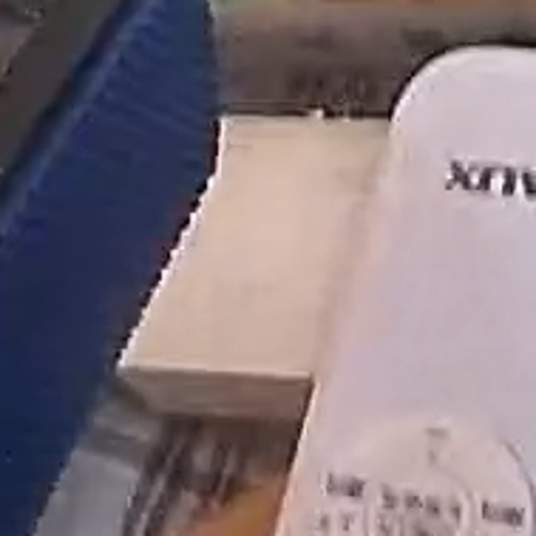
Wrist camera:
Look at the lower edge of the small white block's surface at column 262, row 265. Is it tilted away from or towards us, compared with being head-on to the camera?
towards
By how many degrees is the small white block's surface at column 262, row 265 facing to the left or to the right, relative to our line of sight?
left by 27 deg
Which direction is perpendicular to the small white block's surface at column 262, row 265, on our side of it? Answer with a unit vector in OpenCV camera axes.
(-0.41, -0.42, -0.81)
